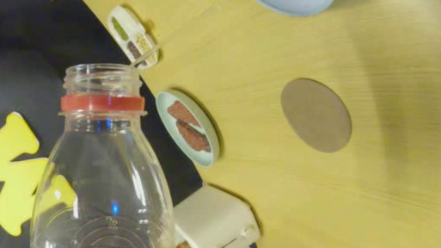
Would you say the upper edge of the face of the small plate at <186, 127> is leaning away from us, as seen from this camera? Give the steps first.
Normal (right, down, forward): (-0.70, 0.46, -0.55)
Result: no
